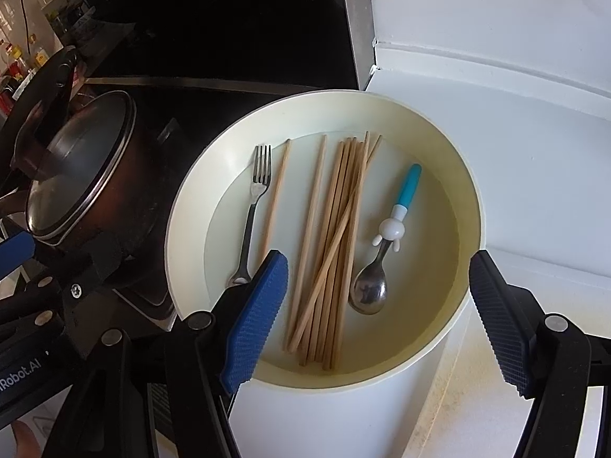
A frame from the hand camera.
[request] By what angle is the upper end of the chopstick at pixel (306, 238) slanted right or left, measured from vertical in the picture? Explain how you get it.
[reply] Ends: upper (326, 134); lower (290, 343)
Result: right by 10°
